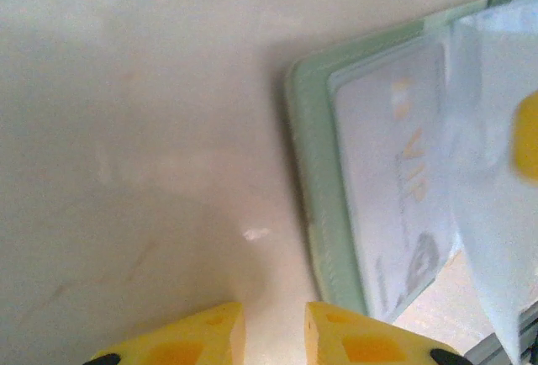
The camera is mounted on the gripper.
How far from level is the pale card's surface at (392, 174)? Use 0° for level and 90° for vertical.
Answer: 2 degrees.
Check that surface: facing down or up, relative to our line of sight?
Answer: Down.
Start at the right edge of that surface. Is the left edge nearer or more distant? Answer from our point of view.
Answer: Nearer.
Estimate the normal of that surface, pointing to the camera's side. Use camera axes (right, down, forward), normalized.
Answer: [0.57, 0.17, -0.80]
